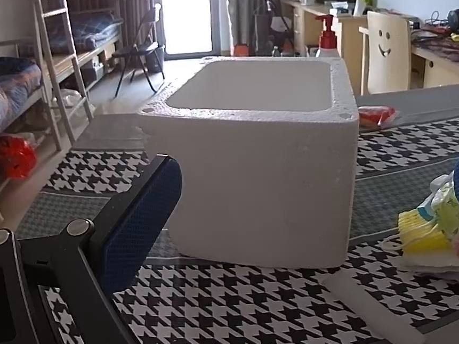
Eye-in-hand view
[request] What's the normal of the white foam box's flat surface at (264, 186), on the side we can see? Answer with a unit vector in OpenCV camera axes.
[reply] (-0.20, 0.56, -0.80)
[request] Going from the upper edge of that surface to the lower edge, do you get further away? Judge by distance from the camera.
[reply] yes
